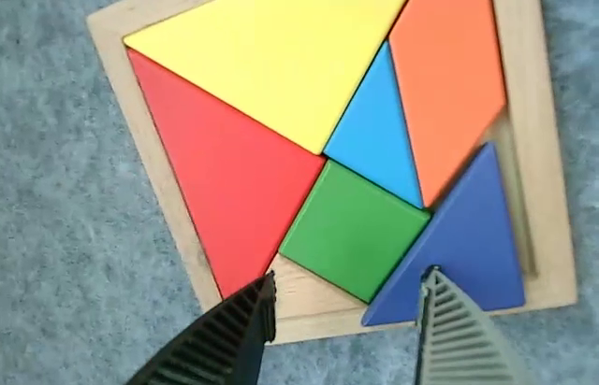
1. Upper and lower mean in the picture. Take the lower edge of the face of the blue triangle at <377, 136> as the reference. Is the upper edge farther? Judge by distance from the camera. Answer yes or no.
no
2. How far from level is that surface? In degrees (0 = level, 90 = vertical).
0°
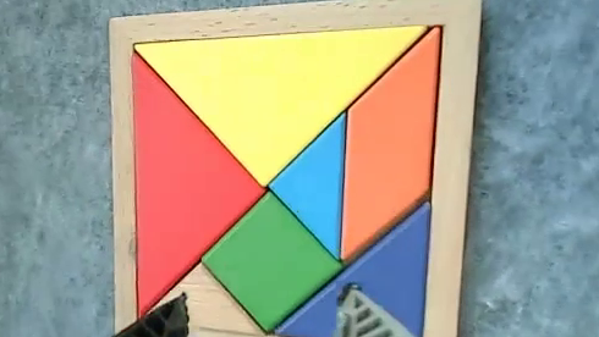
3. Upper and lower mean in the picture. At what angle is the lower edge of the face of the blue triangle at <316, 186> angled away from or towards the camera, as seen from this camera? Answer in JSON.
{"direction": "away", "degrees": 5}
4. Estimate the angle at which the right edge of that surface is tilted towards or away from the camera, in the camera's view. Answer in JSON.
{"direction": "towards", "degrees": 10}
